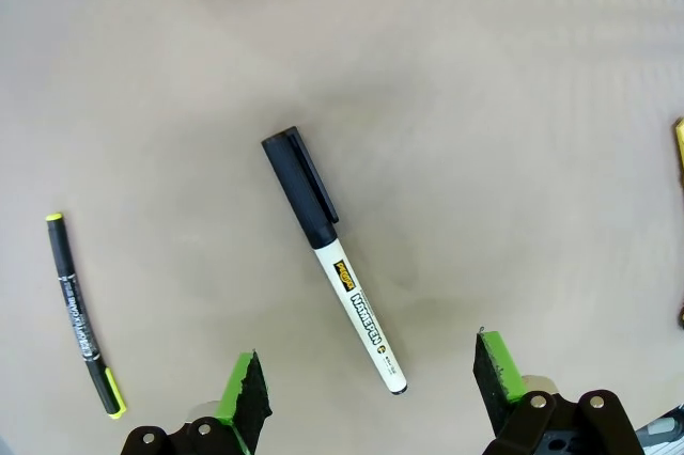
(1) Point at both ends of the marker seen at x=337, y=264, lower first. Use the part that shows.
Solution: x=399, y=394 and x=277, y=134
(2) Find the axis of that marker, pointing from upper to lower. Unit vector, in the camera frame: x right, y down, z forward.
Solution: [0.40, 0.88, 0.25]
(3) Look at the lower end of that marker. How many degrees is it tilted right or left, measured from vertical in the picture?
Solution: 25 degrees right
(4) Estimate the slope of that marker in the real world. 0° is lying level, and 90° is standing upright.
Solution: 1 degree
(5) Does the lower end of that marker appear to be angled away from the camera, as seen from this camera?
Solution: Yes
